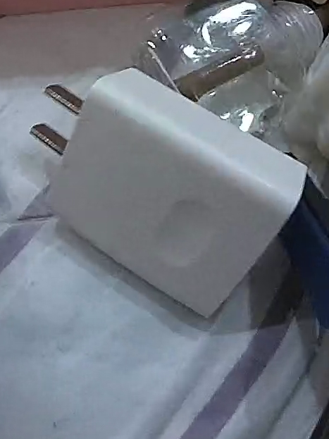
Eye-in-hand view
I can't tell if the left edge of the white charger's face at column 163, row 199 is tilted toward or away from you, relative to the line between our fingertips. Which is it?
away
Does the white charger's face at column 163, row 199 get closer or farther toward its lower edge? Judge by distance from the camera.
farther
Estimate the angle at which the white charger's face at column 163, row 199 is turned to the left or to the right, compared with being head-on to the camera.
left by 24°
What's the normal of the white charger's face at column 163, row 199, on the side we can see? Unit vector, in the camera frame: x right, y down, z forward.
x=-0.36, y=0.48, z=-0.80
